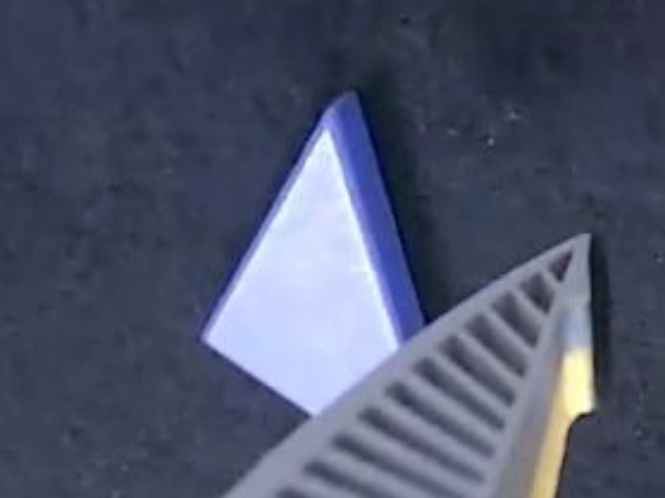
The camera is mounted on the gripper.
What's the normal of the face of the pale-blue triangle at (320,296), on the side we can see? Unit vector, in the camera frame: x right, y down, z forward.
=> x=-0.45, y=0.44, z=-0.78
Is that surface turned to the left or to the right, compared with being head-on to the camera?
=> Left.
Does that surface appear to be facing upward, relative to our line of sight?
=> No.
